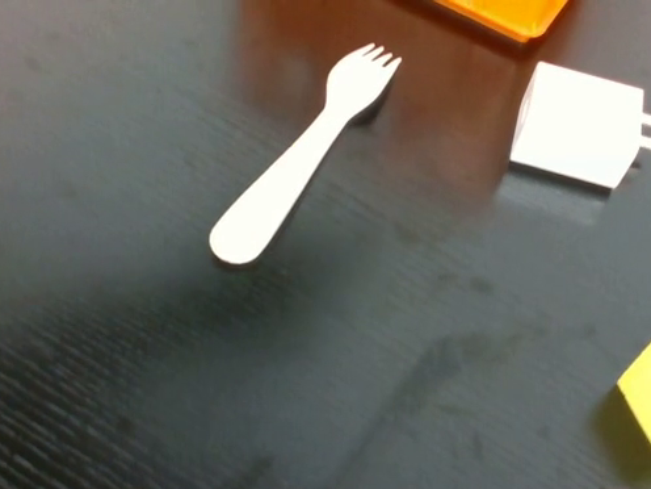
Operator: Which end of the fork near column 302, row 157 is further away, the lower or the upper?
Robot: The upper end.
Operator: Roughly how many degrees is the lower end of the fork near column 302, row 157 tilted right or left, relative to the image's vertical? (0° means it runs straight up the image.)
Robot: 37° left.
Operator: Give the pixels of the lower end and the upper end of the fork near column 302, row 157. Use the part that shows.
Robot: column 223, row 262 and column 386, row 46
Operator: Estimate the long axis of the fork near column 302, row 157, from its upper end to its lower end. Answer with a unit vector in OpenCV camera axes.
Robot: x=-0.45, y=0.66, z=-0.60
